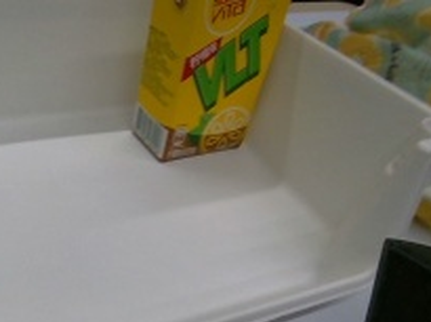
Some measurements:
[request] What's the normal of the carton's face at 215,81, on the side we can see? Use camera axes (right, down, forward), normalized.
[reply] x=0.56, y=0.50, z=-0.66
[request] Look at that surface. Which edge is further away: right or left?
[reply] right
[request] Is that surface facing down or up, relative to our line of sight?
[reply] down
